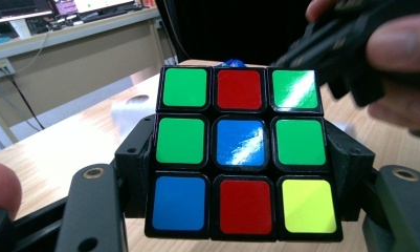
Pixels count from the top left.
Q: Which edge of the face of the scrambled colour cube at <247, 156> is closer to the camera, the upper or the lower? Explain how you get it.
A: Normal (right, down, forward): (-0.02, -0.40, -0.92)
Result: lower
